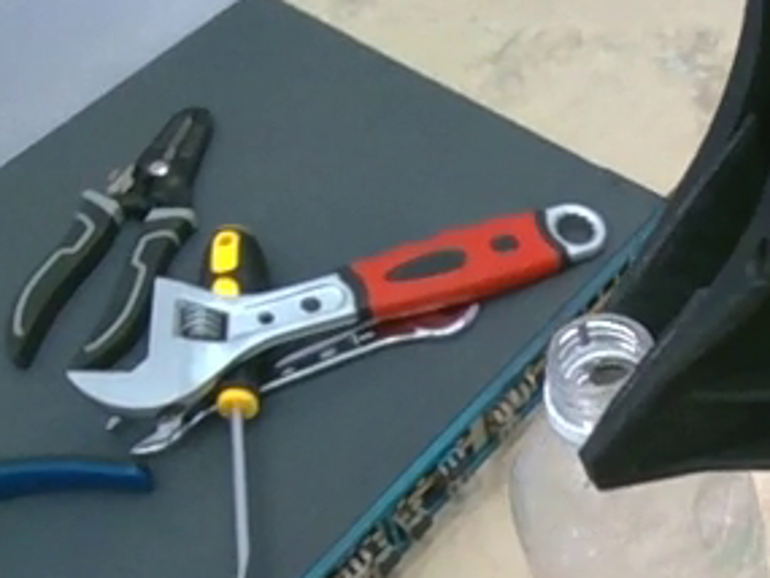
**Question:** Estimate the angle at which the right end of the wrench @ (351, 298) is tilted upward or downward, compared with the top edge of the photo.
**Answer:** Upward by 16 deg.

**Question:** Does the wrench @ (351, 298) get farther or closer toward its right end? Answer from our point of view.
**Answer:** Farther.

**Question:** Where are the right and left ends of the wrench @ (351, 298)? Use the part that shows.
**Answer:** (606, 225) and (71, 379)

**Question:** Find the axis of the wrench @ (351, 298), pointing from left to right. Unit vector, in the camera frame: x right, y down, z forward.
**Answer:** (0.93, -0.30, 0.23)

